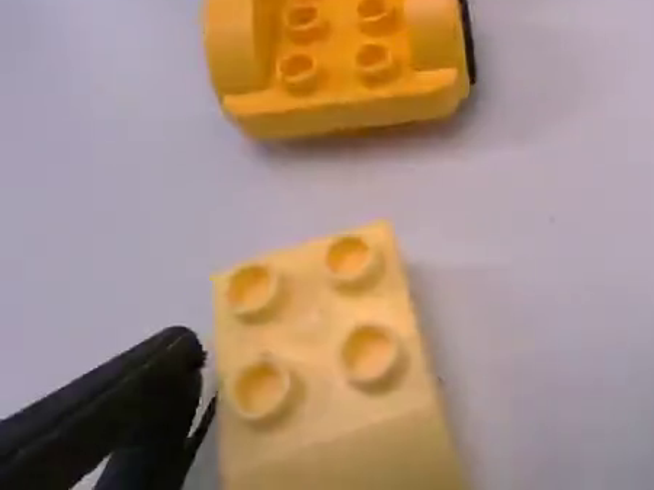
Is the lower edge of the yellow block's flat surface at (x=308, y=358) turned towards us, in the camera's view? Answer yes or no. Yes
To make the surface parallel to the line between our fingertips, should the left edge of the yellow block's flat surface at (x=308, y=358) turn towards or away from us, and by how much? Turn it 3° towards us
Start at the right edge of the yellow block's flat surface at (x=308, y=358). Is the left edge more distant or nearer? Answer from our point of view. More distant
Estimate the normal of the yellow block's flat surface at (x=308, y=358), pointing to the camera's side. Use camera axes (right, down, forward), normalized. [-0.26, -0.49, -0.83]
